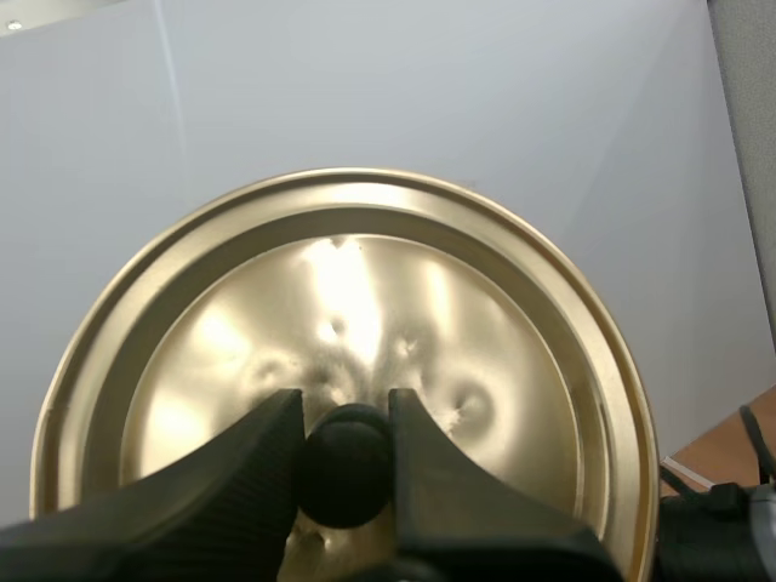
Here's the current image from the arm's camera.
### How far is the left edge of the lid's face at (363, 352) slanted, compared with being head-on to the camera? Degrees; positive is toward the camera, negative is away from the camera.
-3

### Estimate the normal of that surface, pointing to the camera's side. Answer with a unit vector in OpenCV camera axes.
(0.00, -0.17, -0.99)

